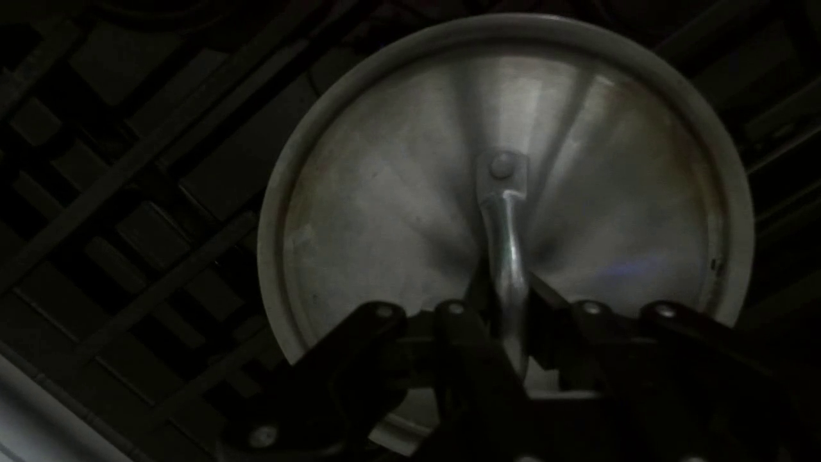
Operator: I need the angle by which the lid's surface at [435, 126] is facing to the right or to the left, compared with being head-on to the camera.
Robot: 3 deg left
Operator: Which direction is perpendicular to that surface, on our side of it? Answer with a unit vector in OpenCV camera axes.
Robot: x=-0.10, y=0.18, z=-0.98
